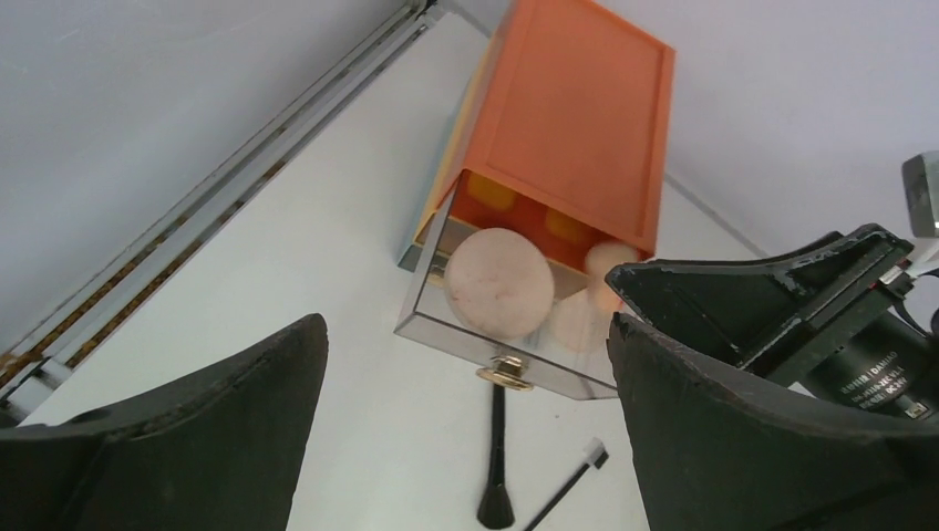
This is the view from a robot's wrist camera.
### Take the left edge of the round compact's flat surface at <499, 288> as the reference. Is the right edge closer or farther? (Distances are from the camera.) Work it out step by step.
Normal (right, down, forward): (0.33, -0.30, -0.89)
Result: Farther

